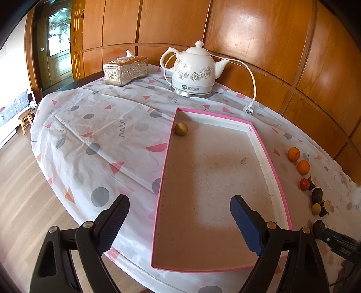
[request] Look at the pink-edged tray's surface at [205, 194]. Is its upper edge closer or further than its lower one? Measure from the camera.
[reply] further
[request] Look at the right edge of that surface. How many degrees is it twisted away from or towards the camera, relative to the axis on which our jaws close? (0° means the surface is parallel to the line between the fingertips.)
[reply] away by 6 degrees
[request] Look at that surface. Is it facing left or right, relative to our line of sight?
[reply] right
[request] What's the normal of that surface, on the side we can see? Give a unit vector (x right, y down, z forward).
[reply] (0.13, -0.72, -0.68)
